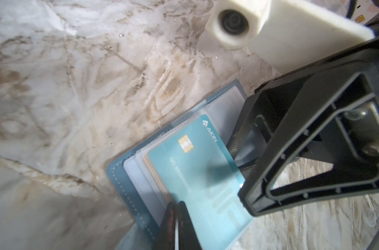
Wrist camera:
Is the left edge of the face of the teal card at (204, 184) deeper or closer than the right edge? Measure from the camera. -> Closer.
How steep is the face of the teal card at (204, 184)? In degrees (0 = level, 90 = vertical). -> 10°.
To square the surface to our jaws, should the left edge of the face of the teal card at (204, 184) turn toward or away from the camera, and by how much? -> Turn it away from the camera by 13°.
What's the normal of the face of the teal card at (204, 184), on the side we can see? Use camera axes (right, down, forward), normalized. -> (0.32, -0.20, -0.93)
